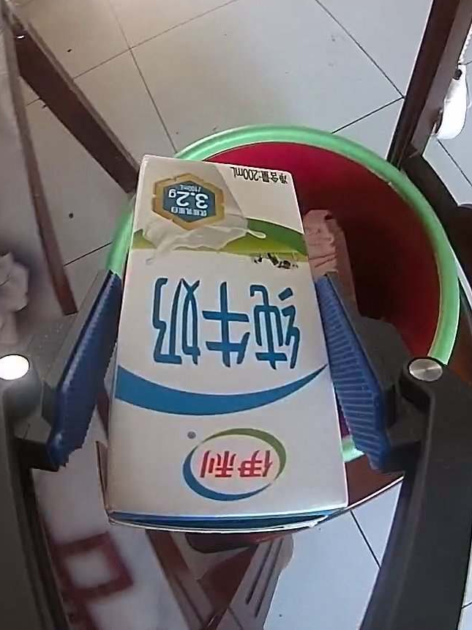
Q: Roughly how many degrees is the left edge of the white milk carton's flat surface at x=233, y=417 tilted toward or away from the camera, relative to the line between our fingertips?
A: 9° toward
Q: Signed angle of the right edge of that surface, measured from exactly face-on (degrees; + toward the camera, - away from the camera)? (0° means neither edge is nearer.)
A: -11
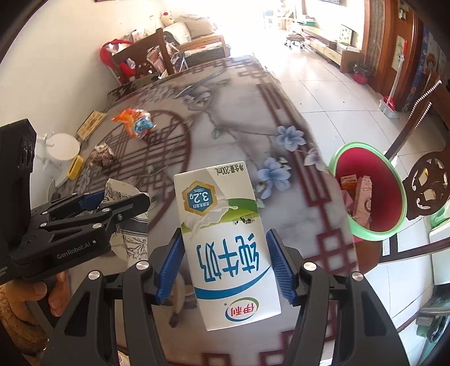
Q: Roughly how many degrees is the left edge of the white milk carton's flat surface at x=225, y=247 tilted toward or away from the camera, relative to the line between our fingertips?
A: 1° away
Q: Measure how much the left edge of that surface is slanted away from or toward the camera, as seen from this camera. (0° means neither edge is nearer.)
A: 1° away
